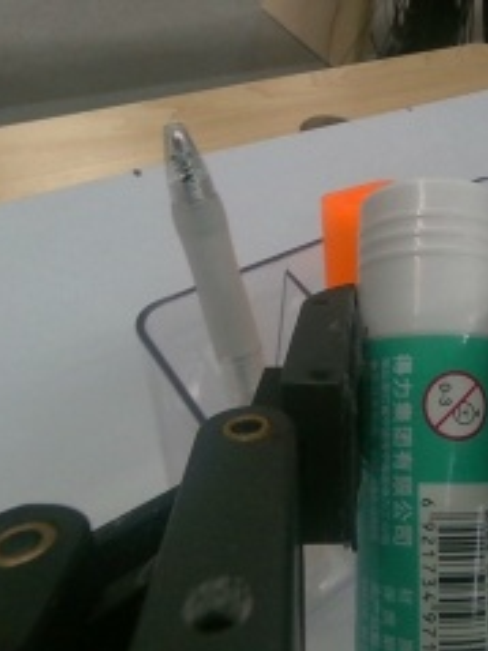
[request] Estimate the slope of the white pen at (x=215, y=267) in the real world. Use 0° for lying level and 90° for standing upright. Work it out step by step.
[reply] Ends: lower (x=258, y=399); upper (x=169, y=124)
Axis, upper to lower (right, down, forward): (0.27, 0.87, 0.41)
Up: (0.01, -0.66, -0.75)
Result: 62 deg
